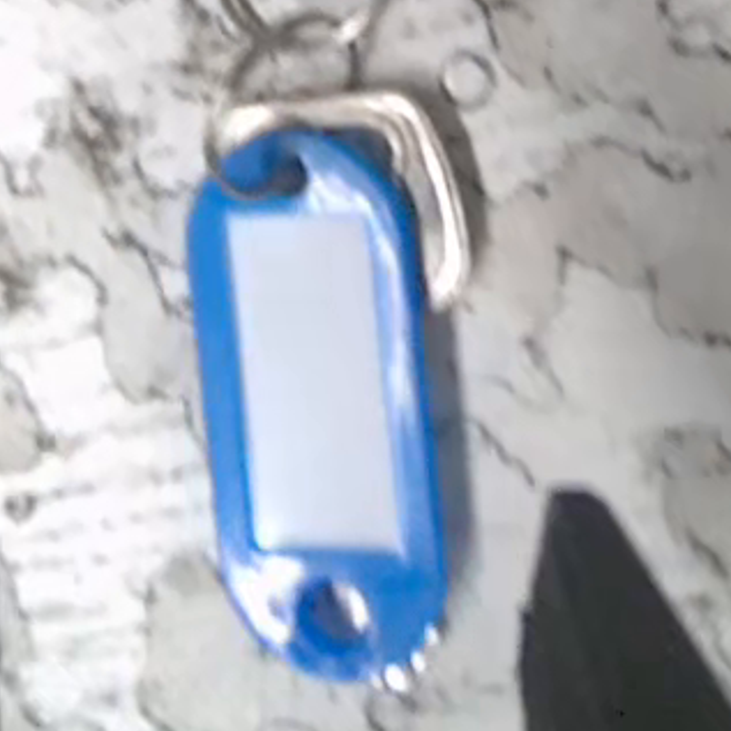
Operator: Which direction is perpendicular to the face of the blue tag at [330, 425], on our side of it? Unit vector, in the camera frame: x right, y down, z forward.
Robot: (-0.15, 0.41, -0.90)
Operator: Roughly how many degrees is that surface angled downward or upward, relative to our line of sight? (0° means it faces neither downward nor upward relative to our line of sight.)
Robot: down by 26°
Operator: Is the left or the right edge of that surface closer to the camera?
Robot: right
